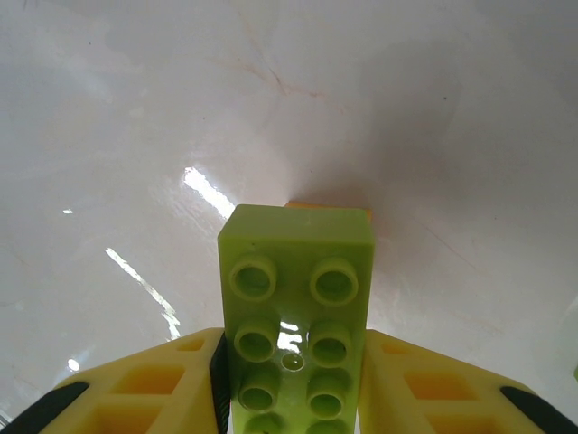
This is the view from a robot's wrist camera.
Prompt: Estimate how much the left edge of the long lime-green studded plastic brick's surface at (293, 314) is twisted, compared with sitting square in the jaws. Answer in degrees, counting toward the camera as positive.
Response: -6

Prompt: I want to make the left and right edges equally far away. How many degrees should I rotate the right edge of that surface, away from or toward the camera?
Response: turn it 7 degrees away from the camera

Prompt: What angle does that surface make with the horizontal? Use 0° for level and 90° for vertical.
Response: 10 degrees

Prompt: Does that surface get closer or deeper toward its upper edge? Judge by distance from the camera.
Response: closer

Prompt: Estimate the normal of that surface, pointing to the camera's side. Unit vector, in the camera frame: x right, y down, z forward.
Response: x=-0.10, y=0.31, z=-0.94

